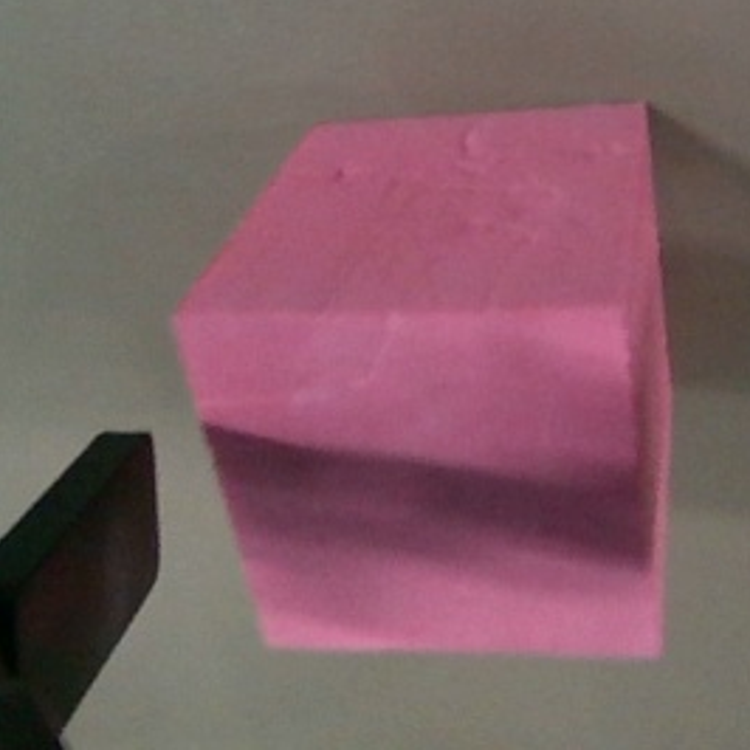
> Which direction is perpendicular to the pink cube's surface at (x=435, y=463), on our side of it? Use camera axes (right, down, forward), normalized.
[-0.24, 0.59, -0.77]
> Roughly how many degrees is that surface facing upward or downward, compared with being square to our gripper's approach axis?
17 degrees downward
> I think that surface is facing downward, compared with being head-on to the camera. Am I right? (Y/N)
Y
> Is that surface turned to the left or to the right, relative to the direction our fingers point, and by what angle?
7 degrees to the left
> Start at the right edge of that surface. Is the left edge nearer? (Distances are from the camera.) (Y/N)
N
